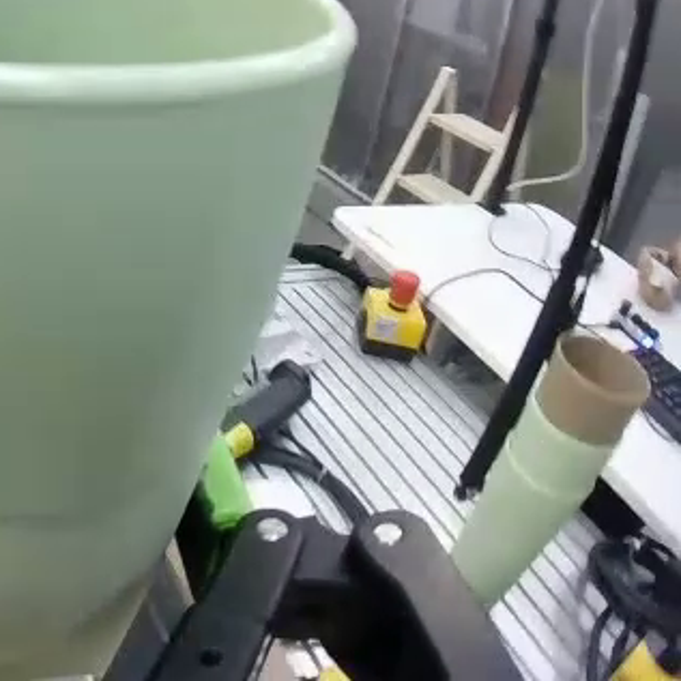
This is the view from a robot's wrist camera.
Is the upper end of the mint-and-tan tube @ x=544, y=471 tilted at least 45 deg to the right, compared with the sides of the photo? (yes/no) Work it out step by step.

Ends: upper x=611, y=346; lower x=466, y=590
Result: No.

